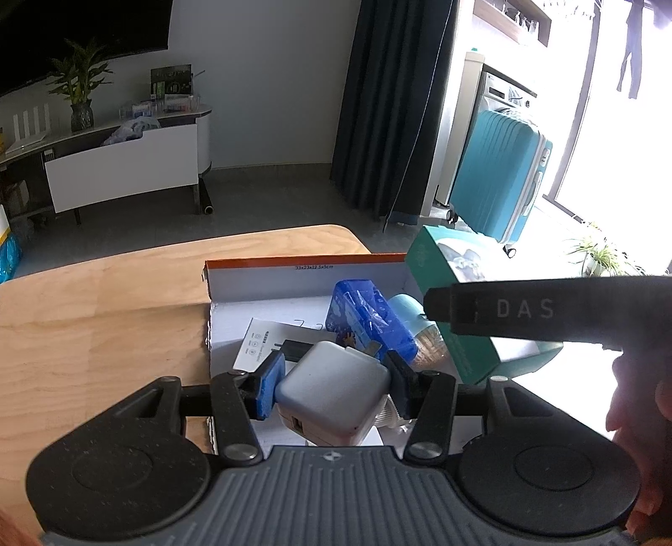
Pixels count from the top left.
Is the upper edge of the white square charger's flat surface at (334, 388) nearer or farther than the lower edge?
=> Farther.
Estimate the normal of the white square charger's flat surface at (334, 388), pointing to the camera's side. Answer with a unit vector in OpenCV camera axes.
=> (0.01, -0.81, -0.59)
